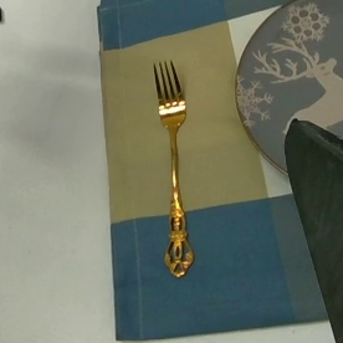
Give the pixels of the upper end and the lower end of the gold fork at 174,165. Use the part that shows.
170,62 and 179,277
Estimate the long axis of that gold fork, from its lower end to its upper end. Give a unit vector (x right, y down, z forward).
(-0.03, -0.95, 0.31)
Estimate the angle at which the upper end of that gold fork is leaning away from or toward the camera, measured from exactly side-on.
20 degrees away
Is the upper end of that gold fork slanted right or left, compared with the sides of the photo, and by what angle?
2 degrees left
